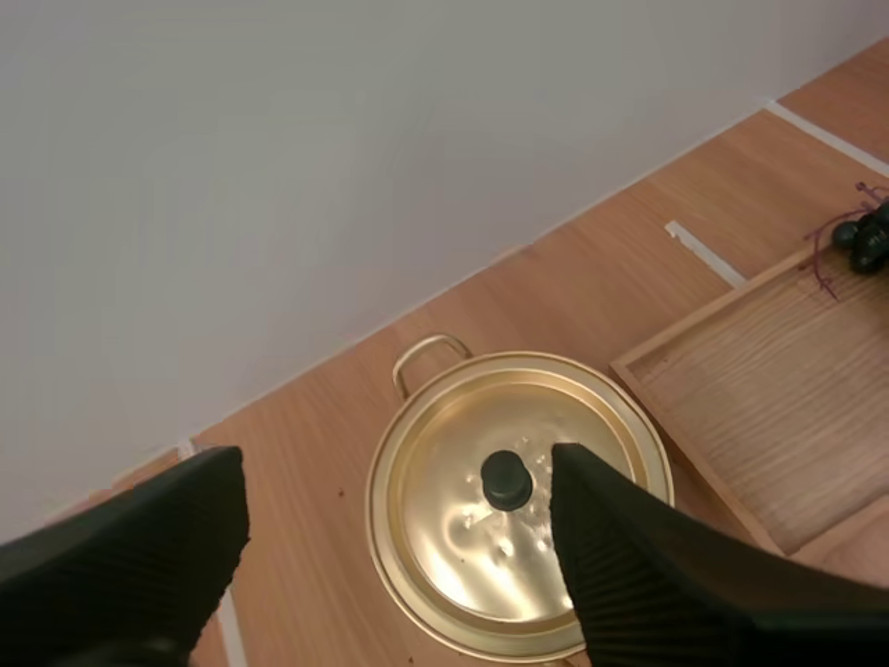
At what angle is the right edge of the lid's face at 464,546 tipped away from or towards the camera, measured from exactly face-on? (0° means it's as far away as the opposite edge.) 14 degrees towards
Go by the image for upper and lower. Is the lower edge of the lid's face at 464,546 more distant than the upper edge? no
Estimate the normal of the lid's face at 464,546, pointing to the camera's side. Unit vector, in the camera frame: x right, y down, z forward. [-0.27, -0.49, -0.83]
